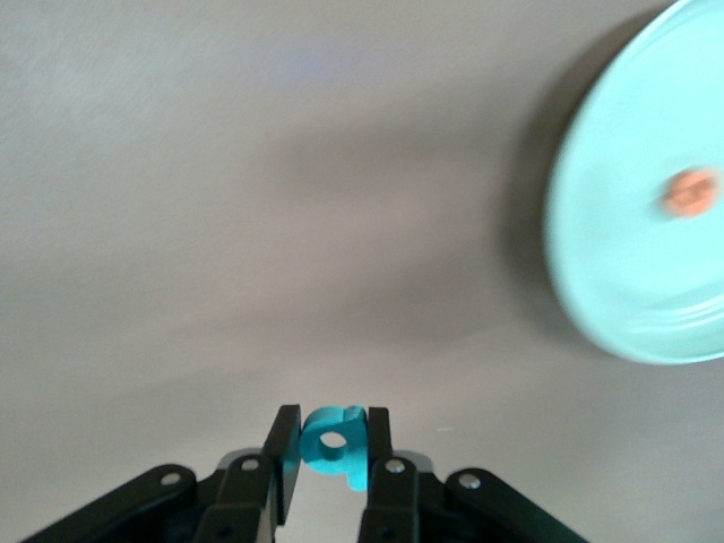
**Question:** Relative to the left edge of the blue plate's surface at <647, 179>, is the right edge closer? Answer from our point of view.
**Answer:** no

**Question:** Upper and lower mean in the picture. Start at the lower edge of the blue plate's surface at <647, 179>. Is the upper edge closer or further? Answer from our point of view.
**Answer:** closer

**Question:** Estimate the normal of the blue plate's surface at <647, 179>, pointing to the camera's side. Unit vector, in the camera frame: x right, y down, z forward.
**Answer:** (0.14, 0.35, -0.93)

